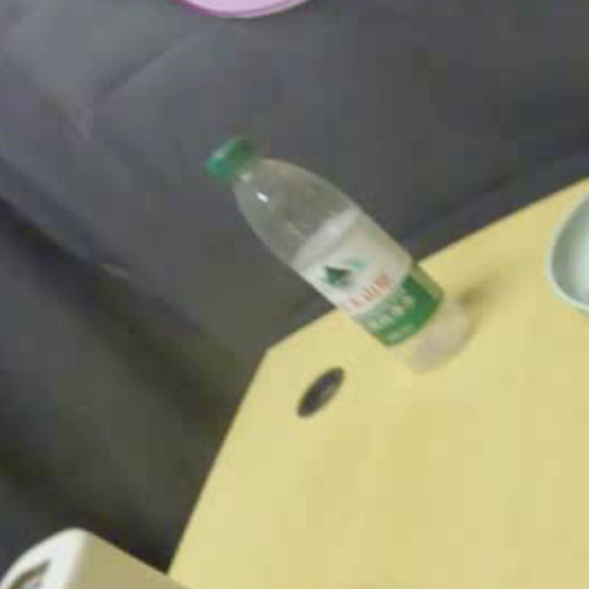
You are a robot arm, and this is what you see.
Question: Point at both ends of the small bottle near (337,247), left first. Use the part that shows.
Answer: (218,147) and (454,352)

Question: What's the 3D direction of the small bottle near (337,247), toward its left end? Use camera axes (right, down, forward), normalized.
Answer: (-0.71, -0.69, -0.11)

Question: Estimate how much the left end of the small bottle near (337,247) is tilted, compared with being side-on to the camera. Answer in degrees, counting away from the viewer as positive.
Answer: -6

